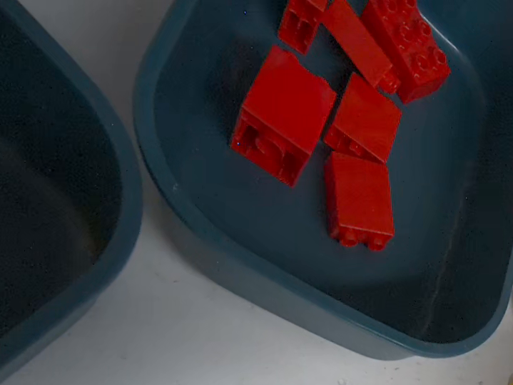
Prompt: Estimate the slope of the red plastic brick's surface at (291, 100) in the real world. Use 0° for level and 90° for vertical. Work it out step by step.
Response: Normal (right, down, forward): (0.22, -0.44, -0.87)
Up: (0.23, -0.45, -0.86)
Result: 1°.

